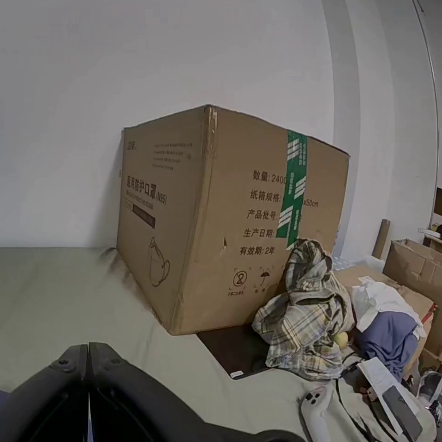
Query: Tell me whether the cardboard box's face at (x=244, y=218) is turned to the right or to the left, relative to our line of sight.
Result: Right
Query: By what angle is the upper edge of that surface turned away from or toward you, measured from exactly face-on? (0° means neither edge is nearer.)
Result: 18 deg toward
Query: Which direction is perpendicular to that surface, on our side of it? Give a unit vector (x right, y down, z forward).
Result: x=0.55, y=0.25, z=-0.80
